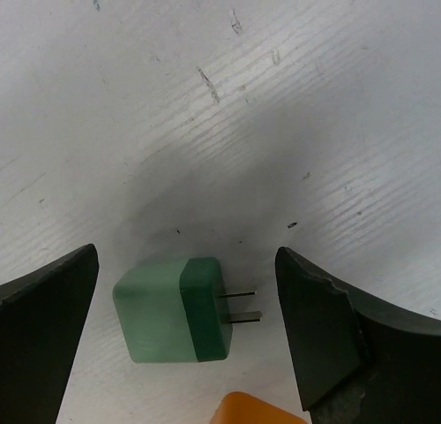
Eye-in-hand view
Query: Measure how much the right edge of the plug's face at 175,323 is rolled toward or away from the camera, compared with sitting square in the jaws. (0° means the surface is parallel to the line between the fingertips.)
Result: Toward by 10 degrees
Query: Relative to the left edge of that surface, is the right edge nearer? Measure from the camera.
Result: Yes
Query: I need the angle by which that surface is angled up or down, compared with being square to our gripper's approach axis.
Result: Up by 36 degrees
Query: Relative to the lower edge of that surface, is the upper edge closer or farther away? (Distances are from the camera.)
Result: Closer
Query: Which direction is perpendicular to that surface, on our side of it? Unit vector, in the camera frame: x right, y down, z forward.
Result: [-0.12, 0.24, -0.96]
